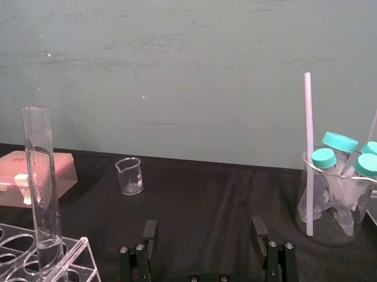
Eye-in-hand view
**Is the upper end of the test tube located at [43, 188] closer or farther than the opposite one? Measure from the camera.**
closer

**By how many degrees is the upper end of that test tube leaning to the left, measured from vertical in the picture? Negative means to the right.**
6

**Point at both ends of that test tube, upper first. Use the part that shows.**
[34, 107] and [52, 275]

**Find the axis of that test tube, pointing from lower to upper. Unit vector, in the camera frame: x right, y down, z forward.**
x=-0.01, y=-0.99, z=-0.14

